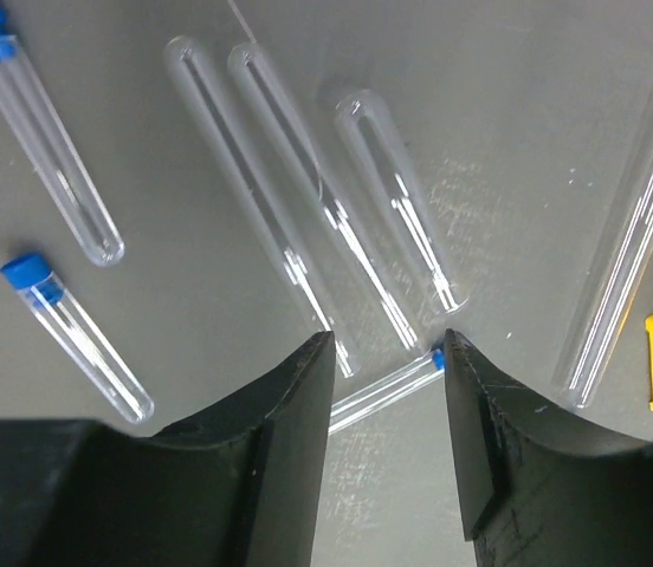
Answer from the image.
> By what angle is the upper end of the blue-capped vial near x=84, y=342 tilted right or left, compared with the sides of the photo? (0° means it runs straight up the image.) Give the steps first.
Ends: upper x=15, y=258; lower x=147, y=418
Result: 40 degrees left
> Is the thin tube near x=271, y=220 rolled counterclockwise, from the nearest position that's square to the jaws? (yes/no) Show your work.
Ends: upper x=172, y=40; lower x=355, y=373
Axis, lower to upper (right, down, forward): [-0.41, -0.79, -0.45]
Fingers: [0.09, -0.76, 0.64]
Result: Yes
